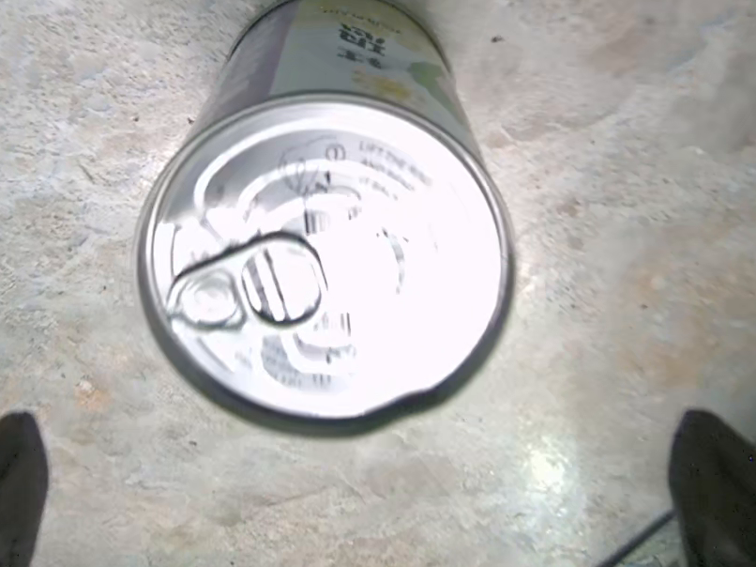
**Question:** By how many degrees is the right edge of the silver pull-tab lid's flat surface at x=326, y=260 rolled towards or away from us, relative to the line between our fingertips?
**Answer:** 0 deg

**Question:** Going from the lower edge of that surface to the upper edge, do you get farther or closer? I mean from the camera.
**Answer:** Closer

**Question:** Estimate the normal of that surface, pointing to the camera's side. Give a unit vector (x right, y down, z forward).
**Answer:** (0.03, 0.55, -0.83)

